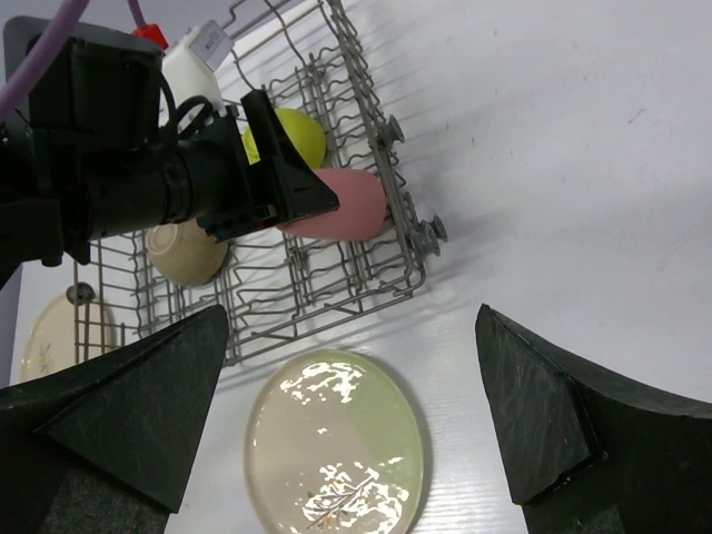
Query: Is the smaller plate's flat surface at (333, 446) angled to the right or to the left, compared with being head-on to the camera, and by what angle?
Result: 30 degrees left
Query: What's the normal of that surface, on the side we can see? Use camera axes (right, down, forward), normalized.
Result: [-0.45, -0.23, -0.86]
